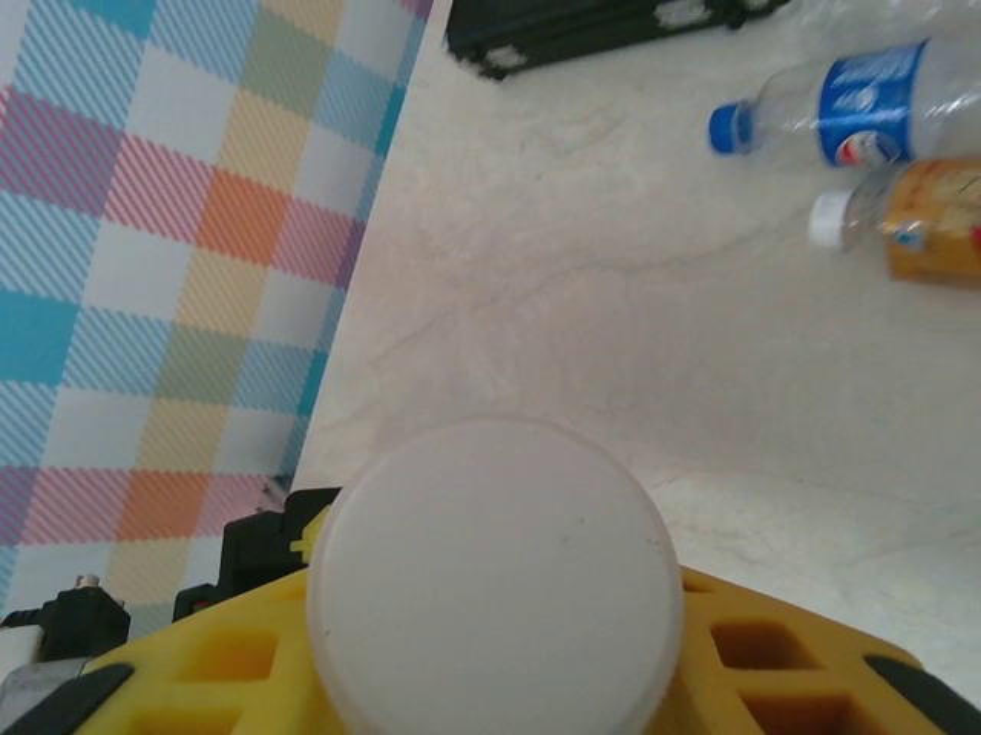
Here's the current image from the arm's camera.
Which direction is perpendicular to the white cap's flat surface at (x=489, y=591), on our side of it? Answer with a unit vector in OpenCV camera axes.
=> (0.01, -0.60, -0.80)
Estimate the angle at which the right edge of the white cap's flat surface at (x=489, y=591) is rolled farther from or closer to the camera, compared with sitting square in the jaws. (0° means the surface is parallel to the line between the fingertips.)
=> Farther by 1°.
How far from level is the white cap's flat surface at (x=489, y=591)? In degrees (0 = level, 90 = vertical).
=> 49°.
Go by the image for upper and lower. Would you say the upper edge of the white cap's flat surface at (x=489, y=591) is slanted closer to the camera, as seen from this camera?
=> No.
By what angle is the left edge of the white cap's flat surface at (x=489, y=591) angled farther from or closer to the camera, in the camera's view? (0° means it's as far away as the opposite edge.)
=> Closer by 1°.
